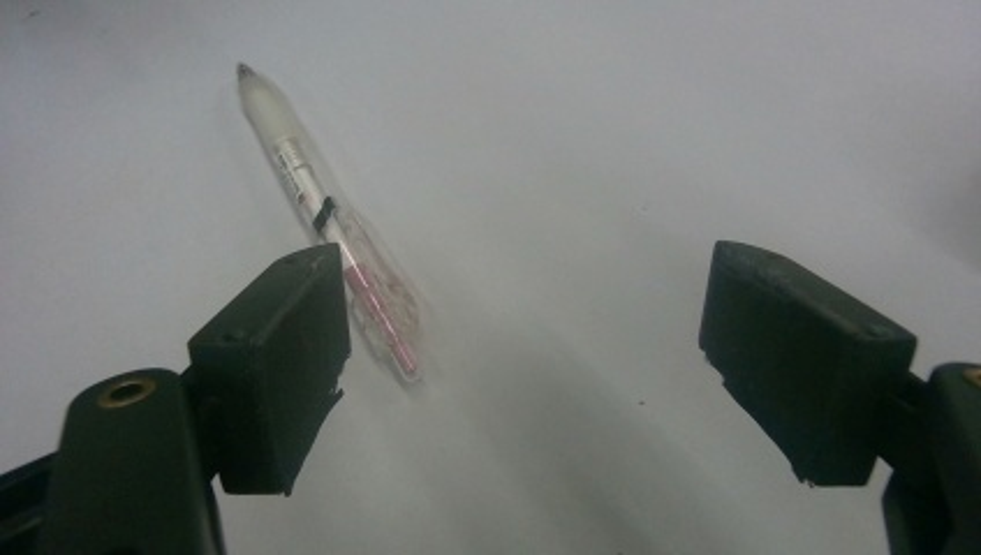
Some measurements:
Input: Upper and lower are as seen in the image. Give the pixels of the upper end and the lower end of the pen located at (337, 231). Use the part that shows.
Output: (239, 65) and (422, 374)
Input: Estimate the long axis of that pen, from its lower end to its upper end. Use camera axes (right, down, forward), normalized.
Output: (-0.54, -0.71, 0.45)
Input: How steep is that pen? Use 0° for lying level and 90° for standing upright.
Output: 2 degrees
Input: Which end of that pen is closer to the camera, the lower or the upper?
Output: lower
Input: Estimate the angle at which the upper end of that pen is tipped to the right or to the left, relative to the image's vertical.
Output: 31 degrees left
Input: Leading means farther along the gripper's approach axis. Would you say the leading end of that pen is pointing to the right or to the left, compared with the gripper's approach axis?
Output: left
